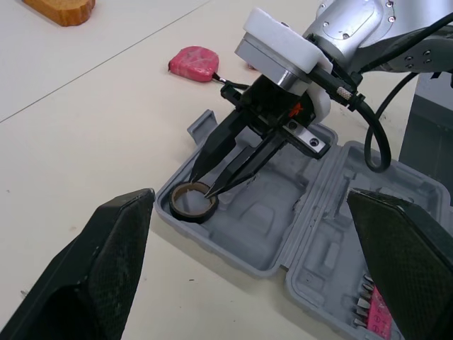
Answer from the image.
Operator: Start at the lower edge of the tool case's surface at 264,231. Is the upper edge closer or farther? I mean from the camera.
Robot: farther
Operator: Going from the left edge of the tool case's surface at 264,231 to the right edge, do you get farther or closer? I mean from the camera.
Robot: farther
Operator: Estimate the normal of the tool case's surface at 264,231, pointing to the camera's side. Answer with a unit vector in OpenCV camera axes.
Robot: (0.14, -0.58, -0.80)
